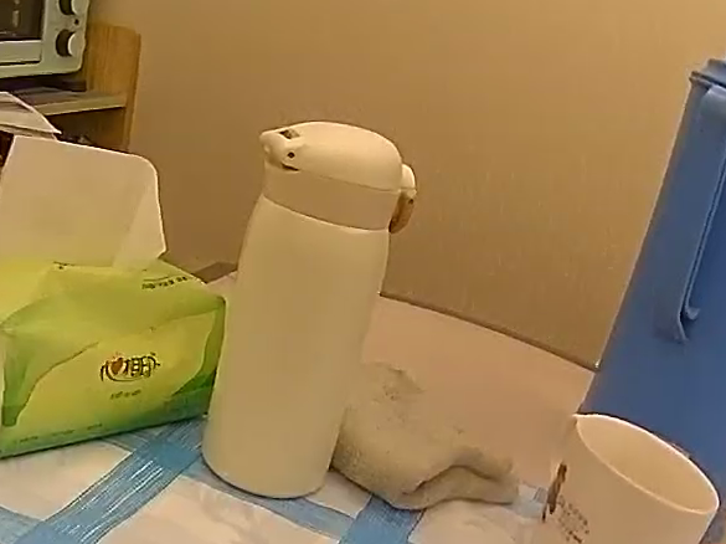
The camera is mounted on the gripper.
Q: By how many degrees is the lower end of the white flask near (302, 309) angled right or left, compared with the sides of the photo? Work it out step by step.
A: Ends: lower (255, 496); upper (343, 122)
Result: 13° left
